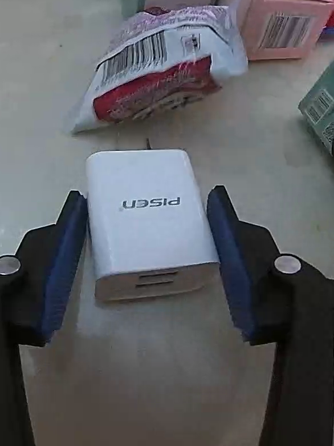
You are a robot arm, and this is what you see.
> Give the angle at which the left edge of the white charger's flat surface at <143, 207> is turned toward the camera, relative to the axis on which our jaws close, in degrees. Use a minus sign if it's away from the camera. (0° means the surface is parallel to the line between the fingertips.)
-1
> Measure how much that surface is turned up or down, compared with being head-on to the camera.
Up by 33 degrees
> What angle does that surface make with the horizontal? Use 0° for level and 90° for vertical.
12 degrees
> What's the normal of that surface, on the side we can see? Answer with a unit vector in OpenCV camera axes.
(0.05, -0.51, -0.86)
